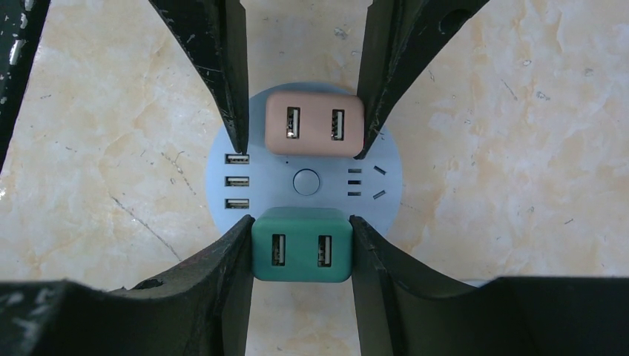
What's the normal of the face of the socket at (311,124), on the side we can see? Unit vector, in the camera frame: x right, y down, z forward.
[0.06, 0.03, -1.00]
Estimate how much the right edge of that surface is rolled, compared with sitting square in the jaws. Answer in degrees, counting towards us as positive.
-3
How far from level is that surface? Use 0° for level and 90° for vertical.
3°.
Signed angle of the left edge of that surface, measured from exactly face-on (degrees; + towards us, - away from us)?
3
